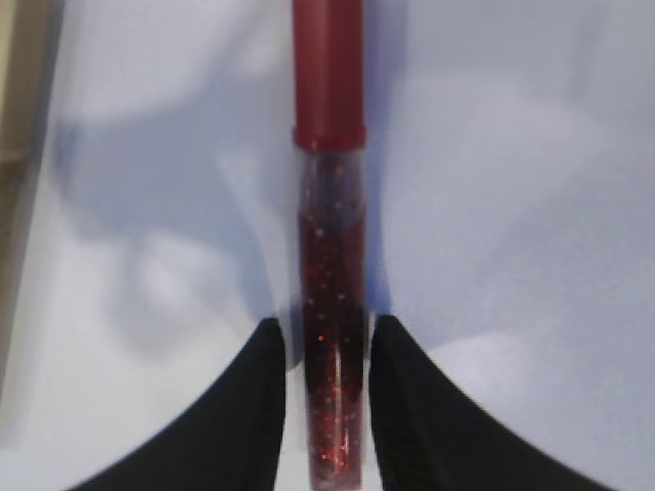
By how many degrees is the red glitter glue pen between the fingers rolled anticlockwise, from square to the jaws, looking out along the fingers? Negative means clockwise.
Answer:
1
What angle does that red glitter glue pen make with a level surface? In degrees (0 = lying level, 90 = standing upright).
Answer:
1°
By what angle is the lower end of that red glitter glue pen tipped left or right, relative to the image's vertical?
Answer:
1° right
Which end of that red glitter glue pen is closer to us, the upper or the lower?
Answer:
upper
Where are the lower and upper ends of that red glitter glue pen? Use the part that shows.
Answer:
column 337, row 490 and column 330, row 0
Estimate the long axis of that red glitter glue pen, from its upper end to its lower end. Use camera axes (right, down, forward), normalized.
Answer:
(0.02, 0.90, 0.44)
